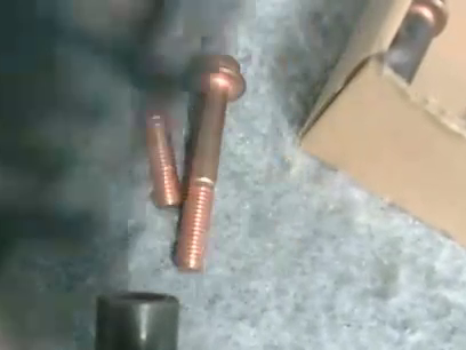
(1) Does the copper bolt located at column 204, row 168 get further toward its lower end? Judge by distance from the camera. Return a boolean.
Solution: false
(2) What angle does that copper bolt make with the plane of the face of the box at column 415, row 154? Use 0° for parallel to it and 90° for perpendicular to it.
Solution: 69 degrees
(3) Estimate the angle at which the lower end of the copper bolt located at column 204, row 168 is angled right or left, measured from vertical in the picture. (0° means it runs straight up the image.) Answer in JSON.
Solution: {"direction": "left", "degrees": 9}
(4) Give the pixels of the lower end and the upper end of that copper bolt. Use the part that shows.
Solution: column 187, row 271 and column 223, row 55
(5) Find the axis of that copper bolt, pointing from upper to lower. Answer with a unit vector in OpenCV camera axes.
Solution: x=-0.13, y=0.90, z=-0.41
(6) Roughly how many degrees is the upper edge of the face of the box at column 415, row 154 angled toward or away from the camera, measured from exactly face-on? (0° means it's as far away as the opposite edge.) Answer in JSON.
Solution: {"direction": "toward", "degrees": 51}
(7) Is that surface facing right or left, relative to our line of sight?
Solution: left
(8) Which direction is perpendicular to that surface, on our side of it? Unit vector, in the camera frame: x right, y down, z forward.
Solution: x=-0.45, y=0.76, z=-0.46
